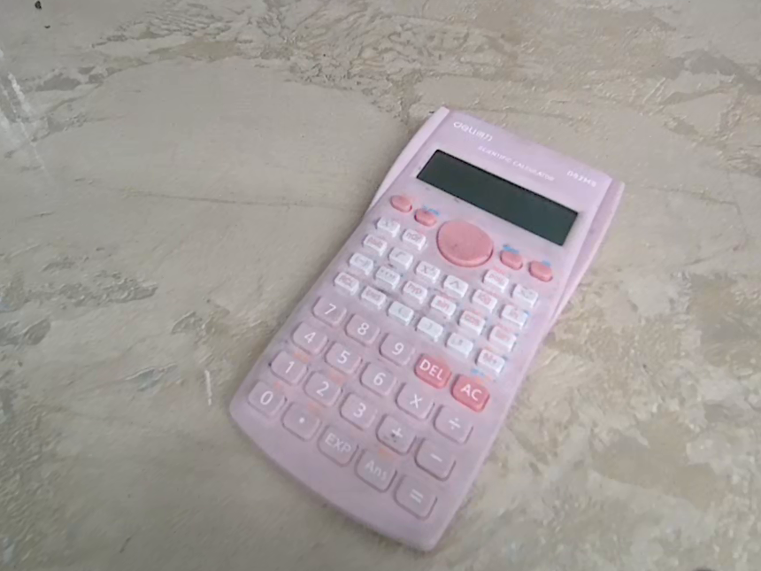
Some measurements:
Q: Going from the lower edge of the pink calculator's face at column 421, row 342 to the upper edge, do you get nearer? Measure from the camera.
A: no
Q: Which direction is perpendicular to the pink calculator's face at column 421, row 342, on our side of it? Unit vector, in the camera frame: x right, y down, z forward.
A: [-0.03, -0.57, -0.82]
